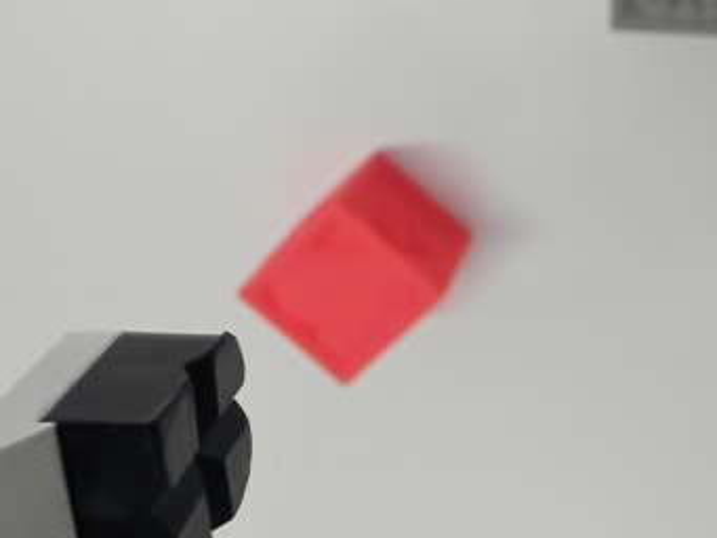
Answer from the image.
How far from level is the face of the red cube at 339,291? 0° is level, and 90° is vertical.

1°

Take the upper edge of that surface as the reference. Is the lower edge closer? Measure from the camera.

no

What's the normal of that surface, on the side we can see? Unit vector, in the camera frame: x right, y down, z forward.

(-0.29, 0.41, -0.86)

